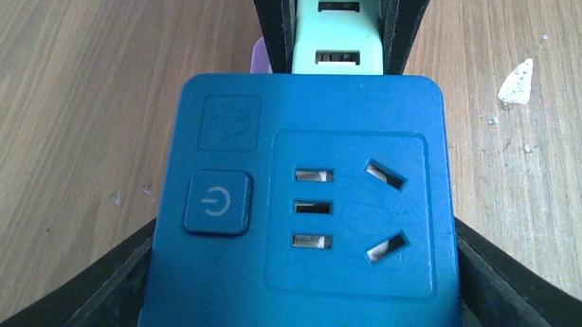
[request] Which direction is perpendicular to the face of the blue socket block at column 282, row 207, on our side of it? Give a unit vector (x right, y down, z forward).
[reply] x=-0.10, y=-0.21, z=-0.97
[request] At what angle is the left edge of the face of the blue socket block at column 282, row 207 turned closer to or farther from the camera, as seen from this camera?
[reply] 7 degrees farther from the camera
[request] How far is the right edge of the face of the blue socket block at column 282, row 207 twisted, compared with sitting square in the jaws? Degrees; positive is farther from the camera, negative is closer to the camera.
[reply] -4
